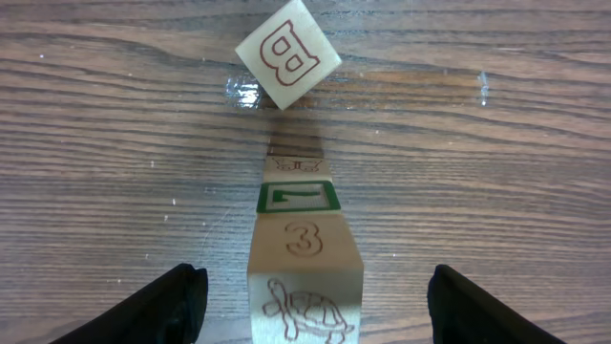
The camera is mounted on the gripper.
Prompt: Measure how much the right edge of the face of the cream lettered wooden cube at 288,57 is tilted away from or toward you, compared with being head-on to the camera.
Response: away from me by 2°

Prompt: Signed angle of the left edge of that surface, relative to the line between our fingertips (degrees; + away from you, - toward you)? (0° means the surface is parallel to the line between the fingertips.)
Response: -5

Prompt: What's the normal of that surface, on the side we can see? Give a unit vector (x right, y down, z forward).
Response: [0.08, 0.34, -0.94]

